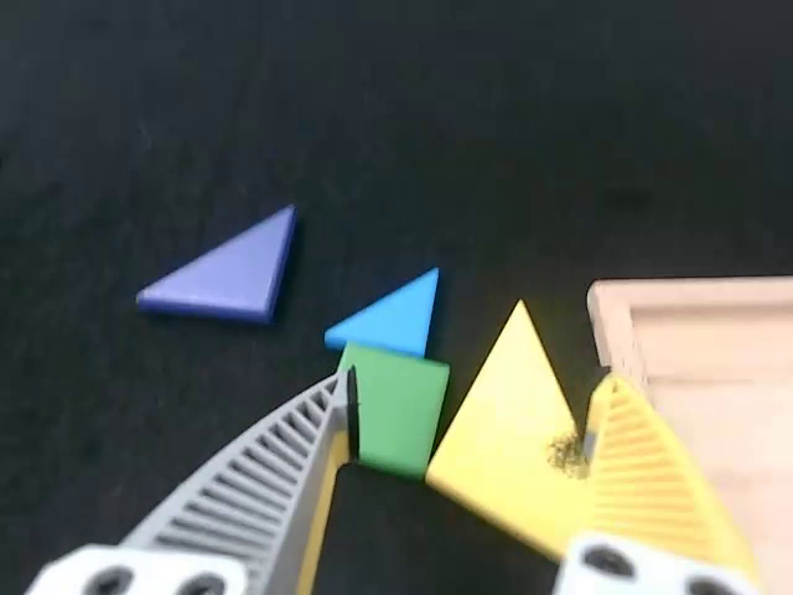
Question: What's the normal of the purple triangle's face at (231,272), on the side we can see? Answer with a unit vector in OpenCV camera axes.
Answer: [0.02, -0.49, -0.87]

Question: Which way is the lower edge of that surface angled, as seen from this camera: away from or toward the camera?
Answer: toward

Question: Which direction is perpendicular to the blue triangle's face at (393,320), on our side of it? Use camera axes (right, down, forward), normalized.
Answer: [0.03, -0.49, -0.87]

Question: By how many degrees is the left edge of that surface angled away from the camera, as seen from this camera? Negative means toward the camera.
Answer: -2

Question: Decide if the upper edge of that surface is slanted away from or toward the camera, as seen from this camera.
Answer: away

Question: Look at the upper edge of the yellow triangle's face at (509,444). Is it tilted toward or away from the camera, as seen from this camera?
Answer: away

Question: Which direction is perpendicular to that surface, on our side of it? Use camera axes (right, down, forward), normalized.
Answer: [0.04, -0.48, -0.87]

